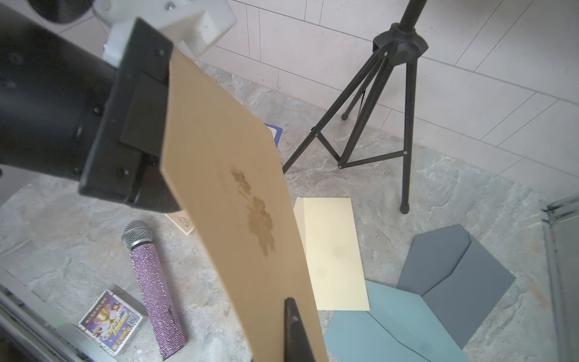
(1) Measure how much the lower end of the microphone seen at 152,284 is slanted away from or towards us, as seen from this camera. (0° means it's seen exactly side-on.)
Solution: towards by 17 degrees
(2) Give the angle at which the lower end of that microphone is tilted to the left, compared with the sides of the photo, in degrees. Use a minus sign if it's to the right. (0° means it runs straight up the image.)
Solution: -18
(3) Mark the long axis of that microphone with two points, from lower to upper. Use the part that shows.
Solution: 174,352 and 132,221
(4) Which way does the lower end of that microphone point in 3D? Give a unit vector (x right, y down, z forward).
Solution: x=0.54, y=0.76, z=-0.36
